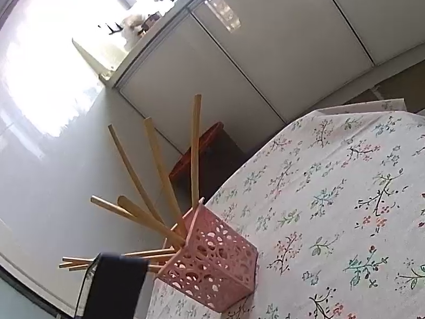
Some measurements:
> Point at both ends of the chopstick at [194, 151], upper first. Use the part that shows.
[198, 94] and [195, 208]
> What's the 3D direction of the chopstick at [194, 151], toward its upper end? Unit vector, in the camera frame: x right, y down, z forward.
[-0.04, -1.00, 0.02]
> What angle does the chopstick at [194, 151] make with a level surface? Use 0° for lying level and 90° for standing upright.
43 deg
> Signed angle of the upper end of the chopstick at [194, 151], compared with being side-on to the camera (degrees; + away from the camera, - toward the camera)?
3
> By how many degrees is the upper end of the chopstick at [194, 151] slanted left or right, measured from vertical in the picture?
1 deg right
